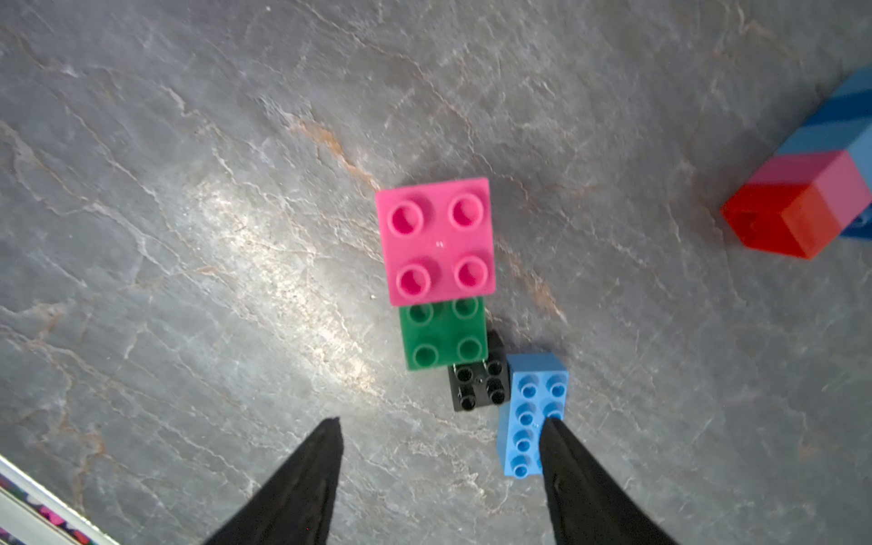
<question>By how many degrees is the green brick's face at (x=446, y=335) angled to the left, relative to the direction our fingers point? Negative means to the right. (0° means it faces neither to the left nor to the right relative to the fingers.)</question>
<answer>-6</answer>
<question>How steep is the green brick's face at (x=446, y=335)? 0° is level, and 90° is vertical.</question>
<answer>3°.</answer>
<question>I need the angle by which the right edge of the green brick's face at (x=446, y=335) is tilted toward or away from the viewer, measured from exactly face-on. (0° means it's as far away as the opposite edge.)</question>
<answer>Away from the viewer by 7°.</answer>
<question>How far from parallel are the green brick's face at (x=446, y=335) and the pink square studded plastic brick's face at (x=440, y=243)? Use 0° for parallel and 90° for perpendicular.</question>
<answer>3°.</answer>
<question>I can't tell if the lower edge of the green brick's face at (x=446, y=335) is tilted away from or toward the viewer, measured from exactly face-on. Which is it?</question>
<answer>Away from the viewer.</answer>
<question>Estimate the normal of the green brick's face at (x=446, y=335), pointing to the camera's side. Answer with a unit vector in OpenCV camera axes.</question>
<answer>(0.08, 0.21, -0.97)</answer>
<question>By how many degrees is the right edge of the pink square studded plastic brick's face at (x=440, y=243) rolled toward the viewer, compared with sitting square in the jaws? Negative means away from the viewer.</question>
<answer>-4</answer>
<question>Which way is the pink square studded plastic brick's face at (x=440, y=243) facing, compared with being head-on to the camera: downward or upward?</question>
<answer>Downward.</answer>
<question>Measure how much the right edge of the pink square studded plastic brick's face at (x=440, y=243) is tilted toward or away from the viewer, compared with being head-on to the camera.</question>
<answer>Away from the viewer by 5°.</answer>
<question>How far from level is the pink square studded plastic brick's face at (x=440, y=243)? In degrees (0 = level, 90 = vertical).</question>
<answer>1°.</answer>
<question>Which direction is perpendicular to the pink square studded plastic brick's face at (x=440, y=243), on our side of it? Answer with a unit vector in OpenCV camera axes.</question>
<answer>(0.06, 0.27, -0.96)</answer>
